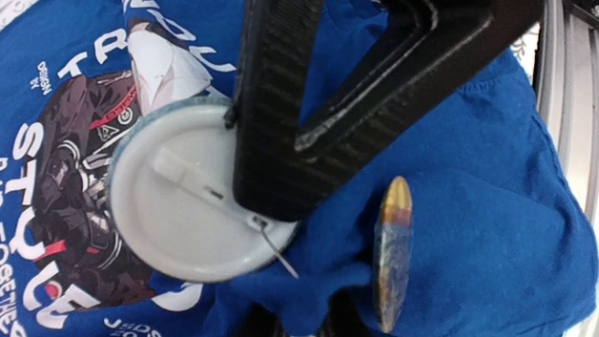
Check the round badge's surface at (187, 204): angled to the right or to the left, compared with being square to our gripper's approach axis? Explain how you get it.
Normal (right, down, forward): x=0.34, y=0.30, z=-0.89
Fingers: x=0.01, y=-0.60, z=0.80
Result: Right
